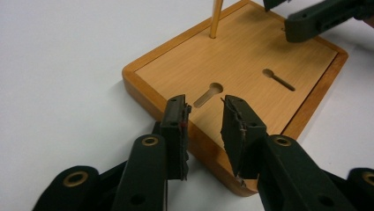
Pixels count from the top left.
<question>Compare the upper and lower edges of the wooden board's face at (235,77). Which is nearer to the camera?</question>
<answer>Lower.</answer>
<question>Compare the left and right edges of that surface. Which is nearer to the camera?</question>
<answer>Left.</answer>
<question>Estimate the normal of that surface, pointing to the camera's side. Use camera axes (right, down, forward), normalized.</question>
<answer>(0.11, -0.54, -0.84)</answer>
